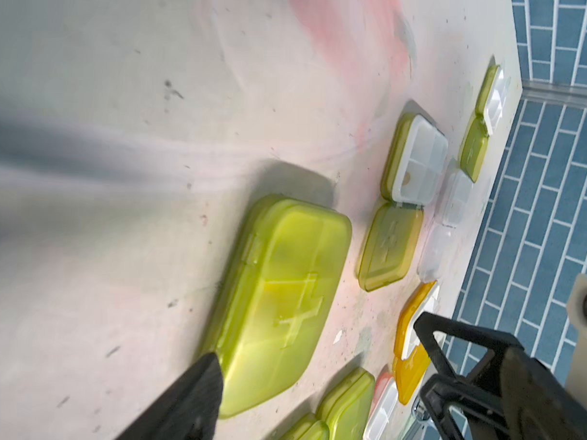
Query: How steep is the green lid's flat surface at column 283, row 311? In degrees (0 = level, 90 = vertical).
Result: 1°.
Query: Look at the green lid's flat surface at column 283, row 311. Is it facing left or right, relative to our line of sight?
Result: Right.
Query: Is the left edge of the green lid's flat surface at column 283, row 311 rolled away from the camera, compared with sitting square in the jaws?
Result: No.
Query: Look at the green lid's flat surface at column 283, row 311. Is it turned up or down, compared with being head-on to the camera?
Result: Down.
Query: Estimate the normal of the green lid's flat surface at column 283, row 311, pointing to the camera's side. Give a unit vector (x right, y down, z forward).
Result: (0.71, 0.34, -0.62)
